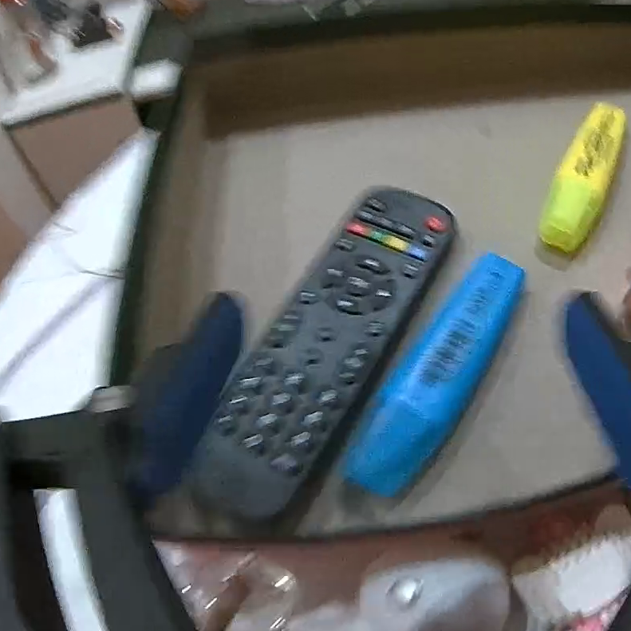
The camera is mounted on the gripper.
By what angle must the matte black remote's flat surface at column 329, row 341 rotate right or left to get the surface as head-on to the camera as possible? turn it right by 7 degrees
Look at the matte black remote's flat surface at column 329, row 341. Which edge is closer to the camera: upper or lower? lower
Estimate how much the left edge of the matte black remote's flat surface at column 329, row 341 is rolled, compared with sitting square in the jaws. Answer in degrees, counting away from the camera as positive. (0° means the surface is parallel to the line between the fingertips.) 0
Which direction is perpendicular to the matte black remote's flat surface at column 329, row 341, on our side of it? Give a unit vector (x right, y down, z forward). x=-0.13, y=-0.48, z=-0.87
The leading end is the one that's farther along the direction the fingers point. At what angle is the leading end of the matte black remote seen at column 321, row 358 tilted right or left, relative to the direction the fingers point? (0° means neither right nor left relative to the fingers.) right by 28 degrees
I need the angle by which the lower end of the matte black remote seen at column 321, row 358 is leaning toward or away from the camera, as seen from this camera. toward by 20 degrees
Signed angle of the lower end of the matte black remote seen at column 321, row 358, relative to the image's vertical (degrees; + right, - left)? -31
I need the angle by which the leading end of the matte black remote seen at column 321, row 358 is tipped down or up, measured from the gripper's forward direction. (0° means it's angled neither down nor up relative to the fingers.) up by 29 degrees
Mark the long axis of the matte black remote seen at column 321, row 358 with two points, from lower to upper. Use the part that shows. column 221, row 521 and column 419, row 190
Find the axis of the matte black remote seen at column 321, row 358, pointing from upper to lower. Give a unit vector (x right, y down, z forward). x=-0.50, y=0.79, z=-0.35
